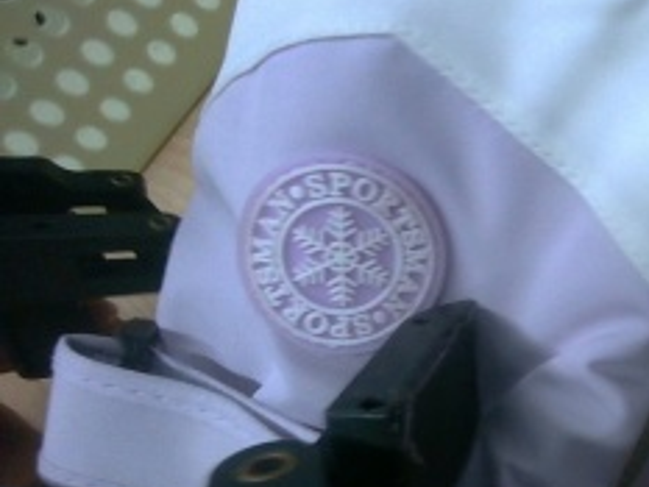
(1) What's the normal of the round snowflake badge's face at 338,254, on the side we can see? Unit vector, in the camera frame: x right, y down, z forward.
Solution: (-0.27, -0.03, -0.96)
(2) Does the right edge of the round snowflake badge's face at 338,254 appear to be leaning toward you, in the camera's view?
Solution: yes
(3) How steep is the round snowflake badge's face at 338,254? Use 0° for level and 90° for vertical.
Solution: 43 degrees
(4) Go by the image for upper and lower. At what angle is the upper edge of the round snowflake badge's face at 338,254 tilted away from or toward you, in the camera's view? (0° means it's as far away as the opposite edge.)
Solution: 1 degree away from me
